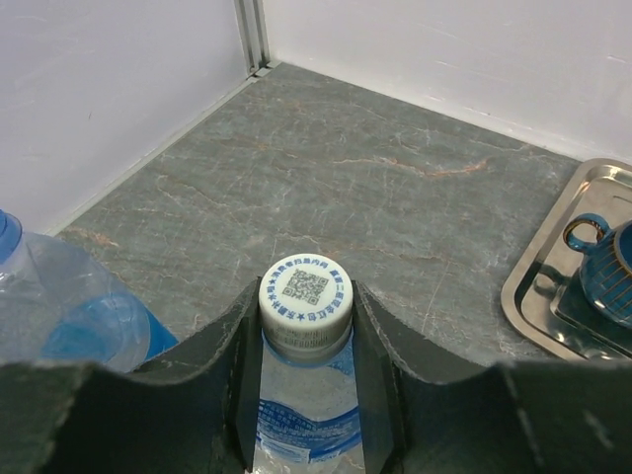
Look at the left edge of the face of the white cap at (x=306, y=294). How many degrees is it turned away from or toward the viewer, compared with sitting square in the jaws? toward by 2 degrees
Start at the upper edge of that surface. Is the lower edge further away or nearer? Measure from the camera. nearer
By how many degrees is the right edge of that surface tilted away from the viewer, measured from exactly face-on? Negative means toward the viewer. 1
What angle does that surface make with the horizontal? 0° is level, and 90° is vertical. 7 degrees
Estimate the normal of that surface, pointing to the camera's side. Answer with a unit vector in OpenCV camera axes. (0.04, -0.66, -0.75)
